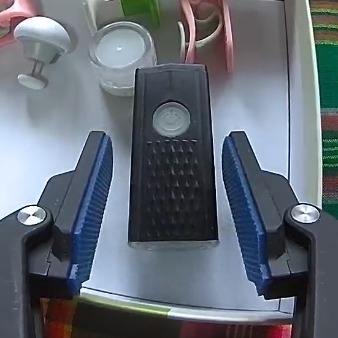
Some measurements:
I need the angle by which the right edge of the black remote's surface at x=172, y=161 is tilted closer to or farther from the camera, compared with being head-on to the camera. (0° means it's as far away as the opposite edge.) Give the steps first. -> Normal (right, down, forward): x=-0.09, y=-0.33, z=-0.94
Result: 5 degrees closer to the camera
